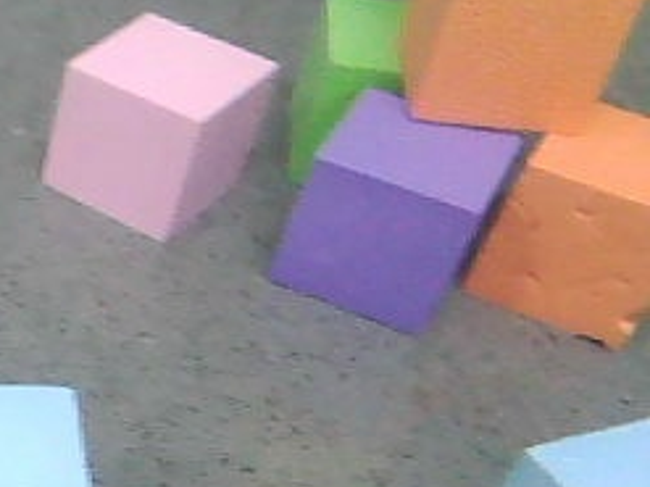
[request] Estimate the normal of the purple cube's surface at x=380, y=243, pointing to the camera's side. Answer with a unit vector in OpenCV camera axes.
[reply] (-0.31, 0.49, -0.81)
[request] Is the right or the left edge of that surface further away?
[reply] The left edge
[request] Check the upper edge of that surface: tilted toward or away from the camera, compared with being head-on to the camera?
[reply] Toward the camera
